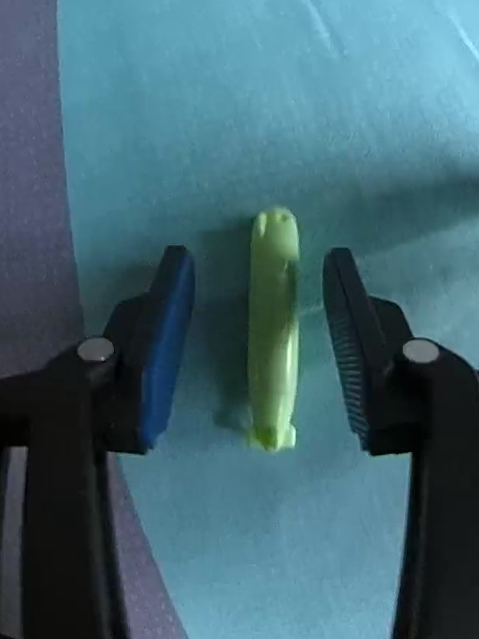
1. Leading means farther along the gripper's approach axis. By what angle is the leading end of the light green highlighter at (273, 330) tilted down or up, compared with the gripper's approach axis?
48 deg up.
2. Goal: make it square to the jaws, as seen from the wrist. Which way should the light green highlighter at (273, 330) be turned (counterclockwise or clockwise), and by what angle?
Turn it 2 deg counterclockwise.
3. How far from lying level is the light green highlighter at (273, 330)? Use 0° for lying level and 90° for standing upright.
0 deg.
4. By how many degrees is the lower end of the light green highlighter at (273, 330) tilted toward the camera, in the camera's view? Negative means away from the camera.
4
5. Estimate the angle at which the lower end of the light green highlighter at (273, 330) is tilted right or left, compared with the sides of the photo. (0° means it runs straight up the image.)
1 deg left.
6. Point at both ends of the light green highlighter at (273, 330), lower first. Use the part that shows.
(271, 451) and (275, 207)
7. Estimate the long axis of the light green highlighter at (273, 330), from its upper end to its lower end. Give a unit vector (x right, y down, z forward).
(-0.03, 1.00, -0.08)
